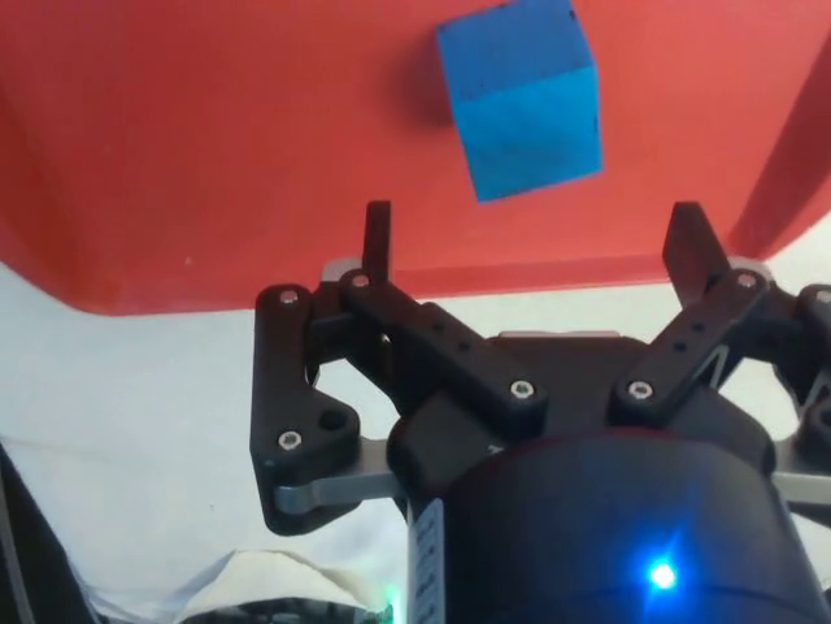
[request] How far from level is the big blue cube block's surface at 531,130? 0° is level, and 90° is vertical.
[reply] 7°
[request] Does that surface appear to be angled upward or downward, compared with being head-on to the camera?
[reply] down
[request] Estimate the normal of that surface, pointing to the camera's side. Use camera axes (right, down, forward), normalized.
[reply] x=-0.01, y=0.74, z=-0.67
